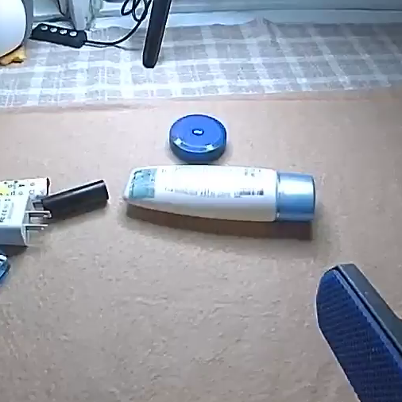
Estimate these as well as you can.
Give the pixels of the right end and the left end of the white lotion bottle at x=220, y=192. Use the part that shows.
x=316, y=197 and x=125, y=186
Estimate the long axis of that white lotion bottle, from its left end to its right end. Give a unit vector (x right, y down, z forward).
(0.99, 0.07, -0.12)
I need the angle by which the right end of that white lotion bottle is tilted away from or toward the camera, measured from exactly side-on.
toward by 5°
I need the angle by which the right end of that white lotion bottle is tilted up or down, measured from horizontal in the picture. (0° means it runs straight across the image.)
down by 3°
